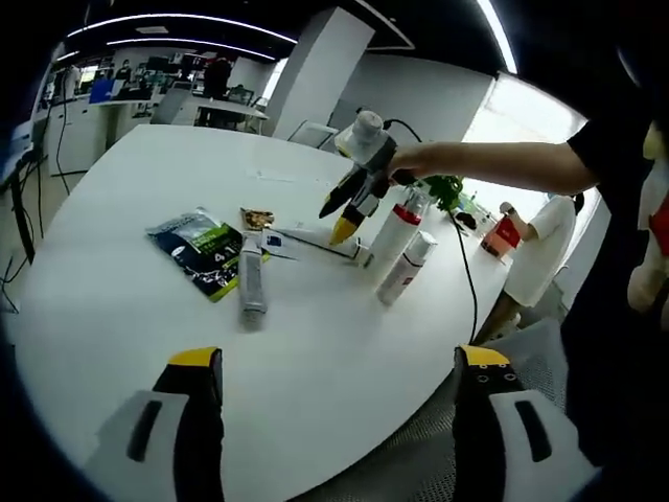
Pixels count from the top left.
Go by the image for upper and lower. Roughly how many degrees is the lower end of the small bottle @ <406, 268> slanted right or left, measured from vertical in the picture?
Left by 36°.
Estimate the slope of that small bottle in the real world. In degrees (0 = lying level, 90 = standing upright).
88°.
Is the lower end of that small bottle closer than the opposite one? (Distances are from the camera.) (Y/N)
N
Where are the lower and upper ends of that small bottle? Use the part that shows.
<381, 301> and <429, 234>
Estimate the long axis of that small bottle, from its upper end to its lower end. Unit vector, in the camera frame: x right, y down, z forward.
(-0.40, 0.78, 0.49)
